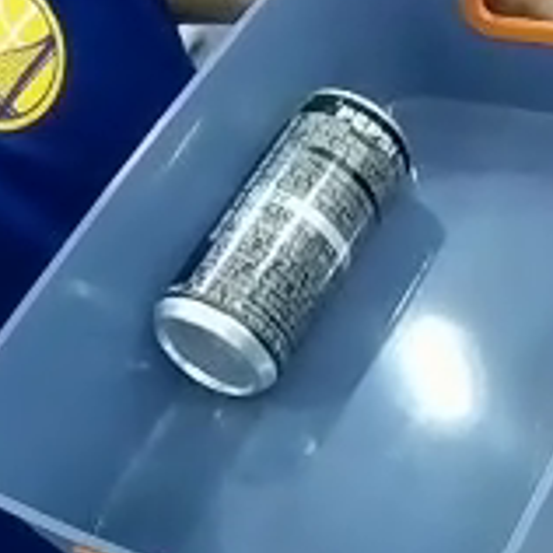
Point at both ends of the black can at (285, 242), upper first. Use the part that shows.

(379, 106) and (192, 378)

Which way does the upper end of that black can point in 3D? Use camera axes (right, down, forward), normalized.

(0.51, -0.76, 0.41)

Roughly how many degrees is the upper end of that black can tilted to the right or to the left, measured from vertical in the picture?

34 degrees to the right.

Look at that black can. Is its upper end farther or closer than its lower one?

Farther.

